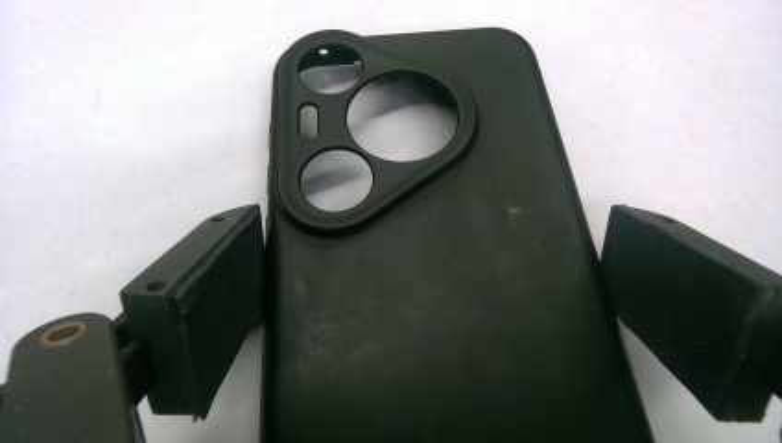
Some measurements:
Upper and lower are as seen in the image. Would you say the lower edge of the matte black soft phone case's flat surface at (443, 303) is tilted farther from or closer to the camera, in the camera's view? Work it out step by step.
Normal (right, down, forward): (-0.02, -0.39, -0.92)
Result: closer
